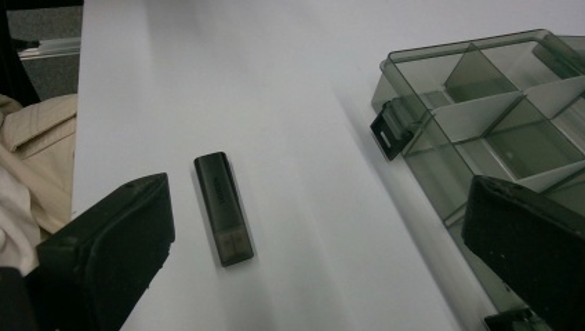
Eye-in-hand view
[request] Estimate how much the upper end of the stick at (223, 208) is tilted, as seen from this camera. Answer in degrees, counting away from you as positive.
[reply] 24
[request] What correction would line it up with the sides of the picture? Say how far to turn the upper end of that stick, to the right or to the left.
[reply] turn it 15° right
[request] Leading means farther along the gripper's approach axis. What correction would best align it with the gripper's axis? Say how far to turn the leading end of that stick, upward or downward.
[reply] turn it 44° down
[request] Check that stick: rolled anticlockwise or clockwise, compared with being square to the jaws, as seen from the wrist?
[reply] anticlockwise
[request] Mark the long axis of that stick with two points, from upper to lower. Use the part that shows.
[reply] (209, 154) and (237, 262)
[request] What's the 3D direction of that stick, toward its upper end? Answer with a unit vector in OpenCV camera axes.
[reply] (-0.34, -0.83, 0.45)
